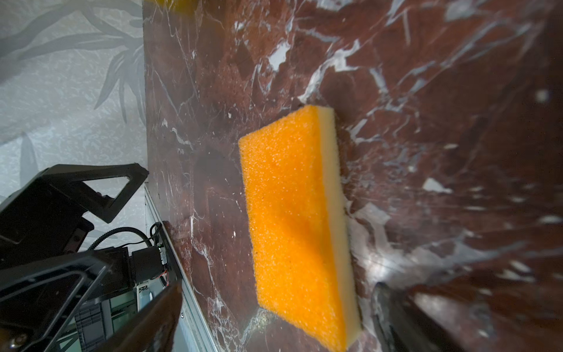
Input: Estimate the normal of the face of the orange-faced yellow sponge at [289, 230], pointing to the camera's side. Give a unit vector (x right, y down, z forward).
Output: (-0.71, 0.08, -0.70)
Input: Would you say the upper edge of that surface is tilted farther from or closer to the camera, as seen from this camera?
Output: Closer
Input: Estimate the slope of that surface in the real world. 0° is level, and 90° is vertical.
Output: 2 degrees
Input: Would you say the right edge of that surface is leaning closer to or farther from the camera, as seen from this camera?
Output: Closer
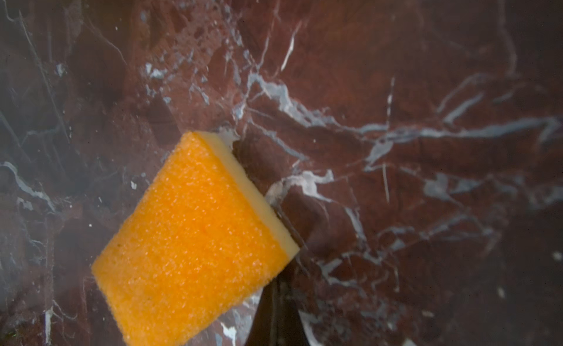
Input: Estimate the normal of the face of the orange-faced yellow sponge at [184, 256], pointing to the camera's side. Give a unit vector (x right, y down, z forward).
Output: (-0.35, 0.03, -0.94)
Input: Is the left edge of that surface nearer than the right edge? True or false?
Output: False
